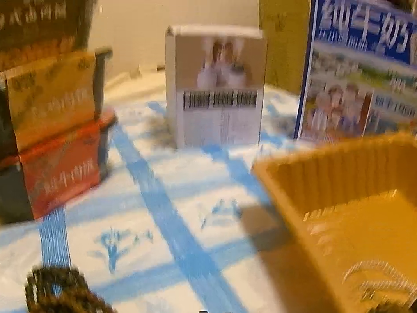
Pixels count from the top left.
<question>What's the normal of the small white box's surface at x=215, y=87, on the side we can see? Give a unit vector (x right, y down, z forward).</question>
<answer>x=0.22, y=0.39, z=-0.89</answer>
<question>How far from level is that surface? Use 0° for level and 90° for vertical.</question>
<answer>88°</answer>
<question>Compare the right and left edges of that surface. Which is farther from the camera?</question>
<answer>right</answer>
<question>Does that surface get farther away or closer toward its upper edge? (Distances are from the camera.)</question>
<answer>closer</answer>
